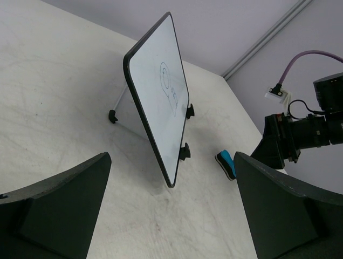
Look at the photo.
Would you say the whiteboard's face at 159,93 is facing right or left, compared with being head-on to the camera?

right

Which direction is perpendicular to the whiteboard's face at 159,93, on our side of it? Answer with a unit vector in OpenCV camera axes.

(0.96, -0.10, -0.26)

